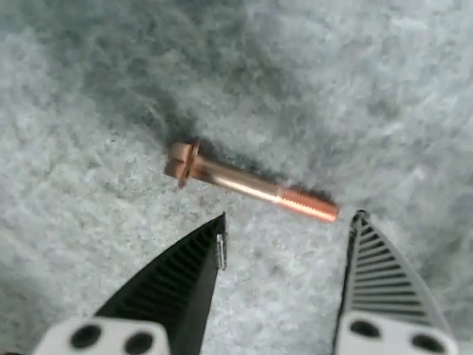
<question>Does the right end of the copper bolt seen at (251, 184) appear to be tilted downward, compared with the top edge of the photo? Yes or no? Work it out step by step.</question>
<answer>Ends: right (337, 215); left (167, 155)
Result: yes</answer>
